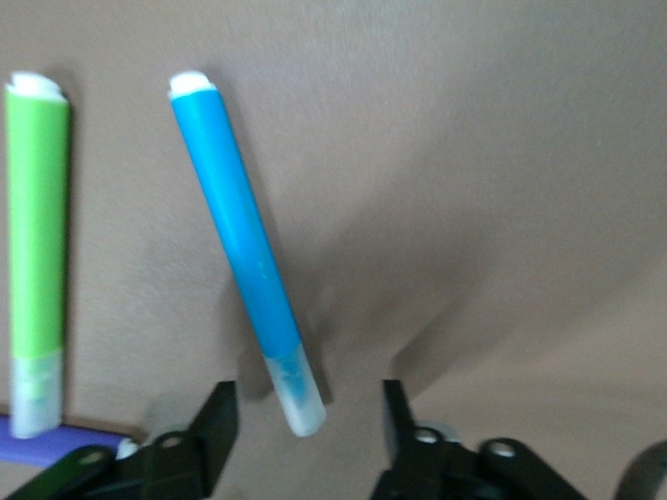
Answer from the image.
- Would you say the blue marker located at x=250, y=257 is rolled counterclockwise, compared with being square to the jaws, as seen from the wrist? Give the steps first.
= Ends: lower x=310, y=434; upper x=188, y=71
Axis, upper to lower (right, down, forward): (0.26, 0.93, 0.25)
Fingers: (0.00, -0.11, 0.99)
Result: Yes.
